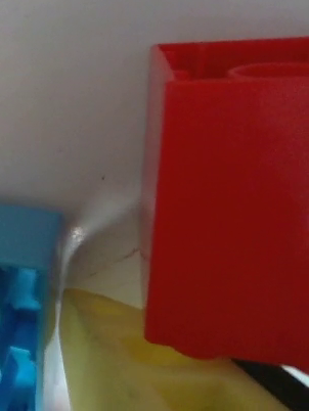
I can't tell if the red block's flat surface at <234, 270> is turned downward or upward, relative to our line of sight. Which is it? down
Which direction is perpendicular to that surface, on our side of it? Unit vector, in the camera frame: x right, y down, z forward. (0.04, 0.47, -0.88)
